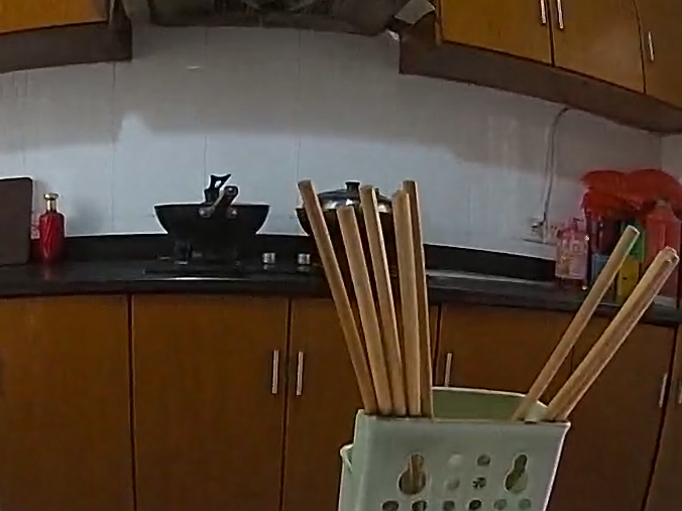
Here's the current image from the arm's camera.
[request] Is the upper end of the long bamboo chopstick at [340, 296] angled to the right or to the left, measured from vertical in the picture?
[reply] left
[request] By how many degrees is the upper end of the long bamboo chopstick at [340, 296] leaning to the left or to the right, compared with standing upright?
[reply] left by 20 deg
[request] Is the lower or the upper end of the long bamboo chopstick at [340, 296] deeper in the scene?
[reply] lower
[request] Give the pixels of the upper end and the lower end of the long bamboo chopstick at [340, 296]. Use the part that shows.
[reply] [303, 180] and [373, 413]
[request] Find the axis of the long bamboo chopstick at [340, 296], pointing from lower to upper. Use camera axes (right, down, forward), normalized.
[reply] (-0.27, -0.92, -0.29)
